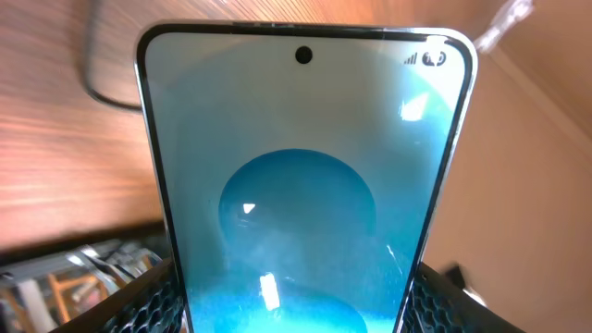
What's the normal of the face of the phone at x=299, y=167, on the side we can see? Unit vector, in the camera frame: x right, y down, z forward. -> [-0.03, 0.43, -0.90]
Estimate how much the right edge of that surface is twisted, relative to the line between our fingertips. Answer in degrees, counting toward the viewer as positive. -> 1
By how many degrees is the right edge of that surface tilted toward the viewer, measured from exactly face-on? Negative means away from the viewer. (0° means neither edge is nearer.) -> 1
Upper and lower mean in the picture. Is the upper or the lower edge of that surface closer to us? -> Upper
